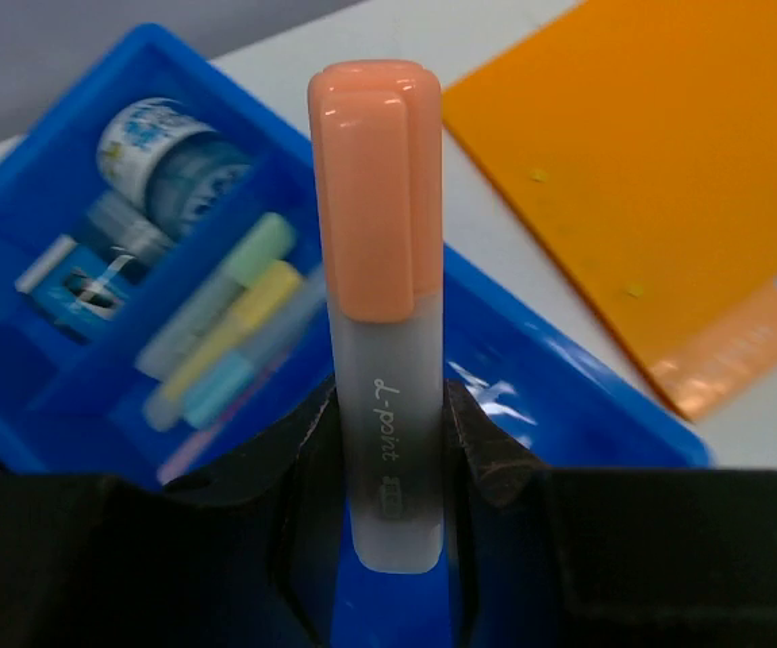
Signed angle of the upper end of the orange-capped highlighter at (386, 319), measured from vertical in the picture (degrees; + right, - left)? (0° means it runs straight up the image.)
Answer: -3
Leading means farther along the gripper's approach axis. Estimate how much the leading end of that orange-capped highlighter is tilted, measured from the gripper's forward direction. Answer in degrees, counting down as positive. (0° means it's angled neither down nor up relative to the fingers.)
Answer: -66
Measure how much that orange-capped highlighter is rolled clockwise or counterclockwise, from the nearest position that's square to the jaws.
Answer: counterclockwise by 1 degree
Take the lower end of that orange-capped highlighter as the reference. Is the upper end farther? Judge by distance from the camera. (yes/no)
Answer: no
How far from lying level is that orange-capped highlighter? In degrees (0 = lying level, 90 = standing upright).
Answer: 42 degrees
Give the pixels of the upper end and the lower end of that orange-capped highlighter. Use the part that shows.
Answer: (373, 61) and (399, 574)
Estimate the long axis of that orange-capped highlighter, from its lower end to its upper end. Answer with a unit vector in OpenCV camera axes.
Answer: x=-0.04, y=-0.89, z=-0.44
